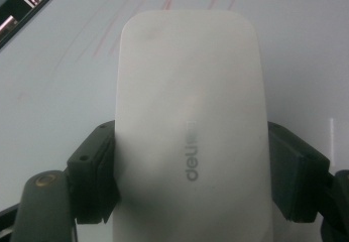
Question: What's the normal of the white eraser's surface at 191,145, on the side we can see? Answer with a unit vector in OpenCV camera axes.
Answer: [0.02, -0.16, -0.99]

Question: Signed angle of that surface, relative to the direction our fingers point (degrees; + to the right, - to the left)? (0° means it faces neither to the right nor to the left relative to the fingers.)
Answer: -1

